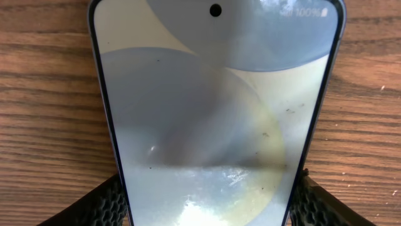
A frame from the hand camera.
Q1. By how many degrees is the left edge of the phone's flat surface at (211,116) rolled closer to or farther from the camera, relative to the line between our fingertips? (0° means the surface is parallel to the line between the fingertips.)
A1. farther by 1°

